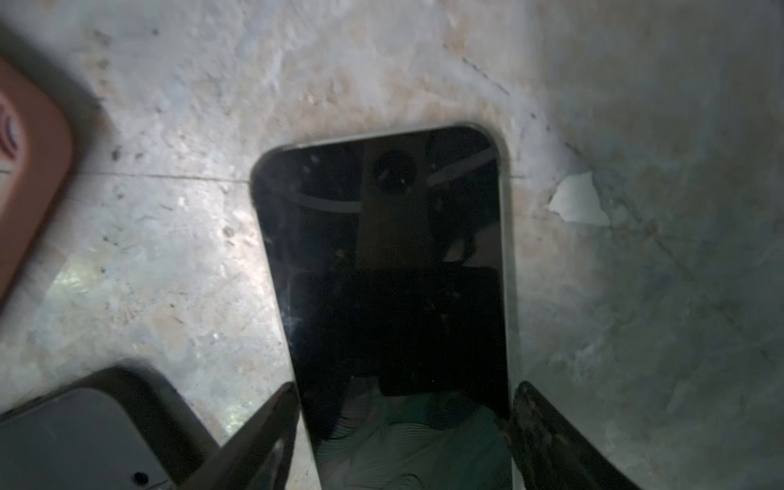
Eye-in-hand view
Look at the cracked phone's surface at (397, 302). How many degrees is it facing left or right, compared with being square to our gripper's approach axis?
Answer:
Left by 1 deg.
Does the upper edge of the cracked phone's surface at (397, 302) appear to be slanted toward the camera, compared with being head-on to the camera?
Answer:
Yes.
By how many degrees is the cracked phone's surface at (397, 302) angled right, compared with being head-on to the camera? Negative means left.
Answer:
-1
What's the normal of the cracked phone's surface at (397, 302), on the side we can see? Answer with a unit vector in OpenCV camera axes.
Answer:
[-0.04, 0.24, -0.97]
